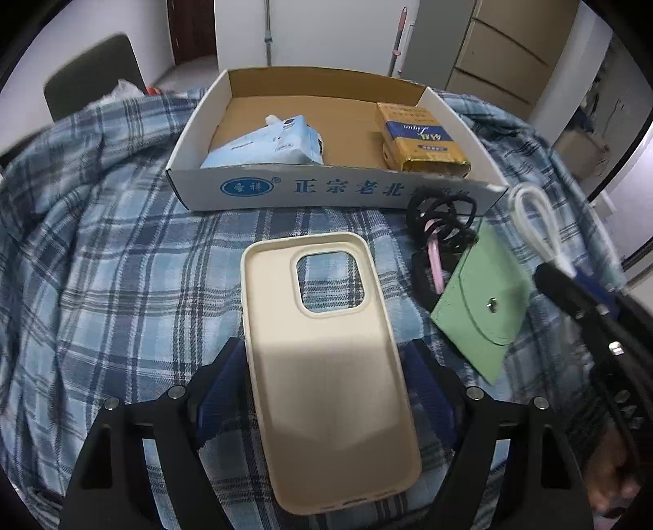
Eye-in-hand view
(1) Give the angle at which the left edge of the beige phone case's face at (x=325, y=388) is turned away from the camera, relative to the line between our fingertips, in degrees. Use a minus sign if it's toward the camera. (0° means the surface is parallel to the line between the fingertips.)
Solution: -3
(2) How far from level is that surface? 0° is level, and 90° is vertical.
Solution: 2°
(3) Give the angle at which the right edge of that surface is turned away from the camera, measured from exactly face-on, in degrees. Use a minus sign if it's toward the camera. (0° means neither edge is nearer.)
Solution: 4
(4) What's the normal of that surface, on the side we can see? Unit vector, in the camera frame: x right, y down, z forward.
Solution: [0.07, -0.49, -0.87]
